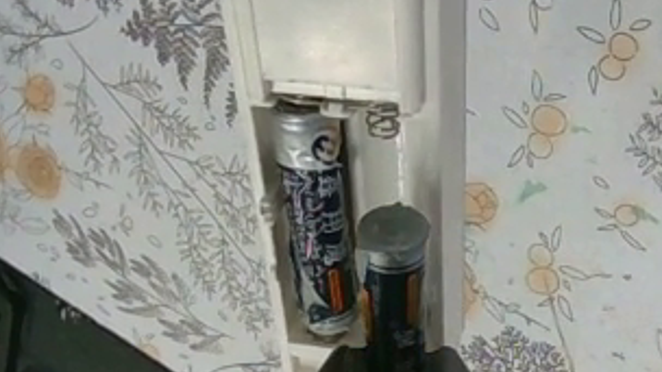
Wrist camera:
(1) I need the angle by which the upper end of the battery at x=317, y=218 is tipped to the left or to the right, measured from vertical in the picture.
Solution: 5° to the left
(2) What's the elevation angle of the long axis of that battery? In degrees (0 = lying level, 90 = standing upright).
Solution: 15°
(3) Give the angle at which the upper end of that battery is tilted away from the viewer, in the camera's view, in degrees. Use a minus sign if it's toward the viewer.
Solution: -36
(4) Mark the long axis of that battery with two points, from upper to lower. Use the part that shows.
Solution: x=306, y=98 and x=328, y=337
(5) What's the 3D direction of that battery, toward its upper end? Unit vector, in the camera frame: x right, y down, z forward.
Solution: (-0.07, -0.83, -0.55)
